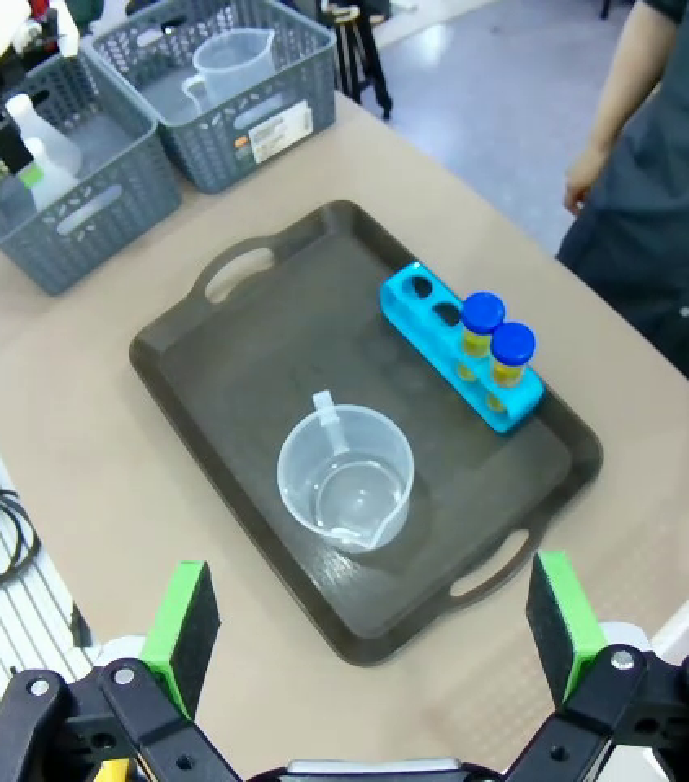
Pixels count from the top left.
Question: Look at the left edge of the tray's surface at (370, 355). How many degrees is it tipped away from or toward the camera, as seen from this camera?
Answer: 4 degrees away from the camera.

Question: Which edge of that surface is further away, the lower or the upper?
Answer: The upper edge.

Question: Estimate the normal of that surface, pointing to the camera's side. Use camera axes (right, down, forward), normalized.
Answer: x=-0.10, y=-0.40, z=-0.91

